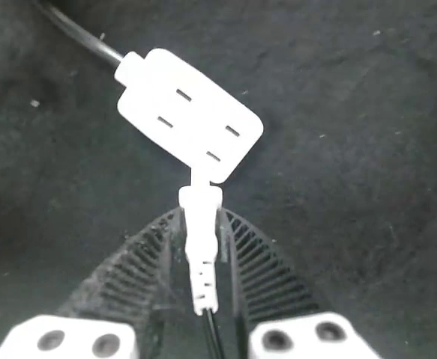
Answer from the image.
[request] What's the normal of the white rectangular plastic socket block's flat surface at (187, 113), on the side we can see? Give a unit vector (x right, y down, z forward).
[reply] [-0.02, 0.26, -0.96]
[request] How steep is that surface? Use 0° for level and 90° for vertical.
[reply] 3 degrees
